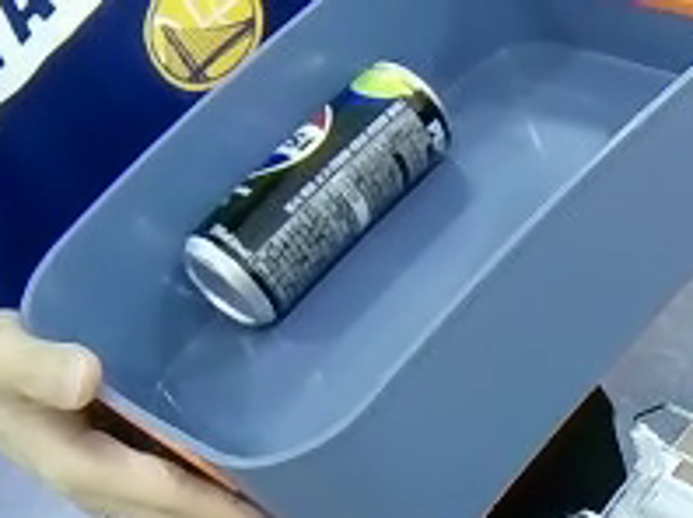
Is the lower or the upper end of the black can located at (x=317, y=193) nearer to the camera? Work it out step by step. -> Ends: upper (x=426, y=86); lower (x=213, y=305)
Axis, lower to upper (right, down, forward): [0.63, -0.70, 0.34]
Result: The lower end.
